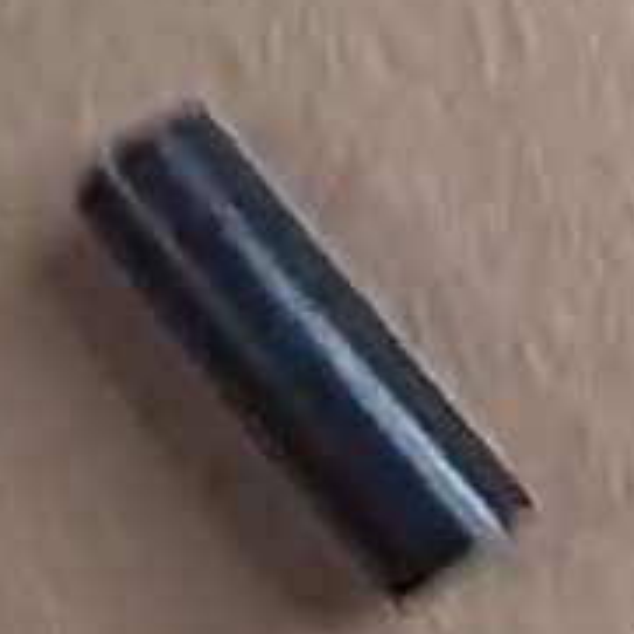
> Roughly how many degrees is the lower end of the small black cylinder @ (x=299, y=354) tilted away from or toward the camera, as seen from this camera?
toward the camera by 6°
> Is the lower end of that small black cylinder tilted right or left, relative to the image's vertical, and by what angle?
right by 38°
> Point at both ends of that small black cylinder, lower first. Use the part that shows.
(x=478, y=572) and (x=126, y=130)
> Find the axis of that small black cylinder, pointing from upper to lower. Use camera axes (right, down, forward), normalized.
(0.60, 0.79, -0.11)
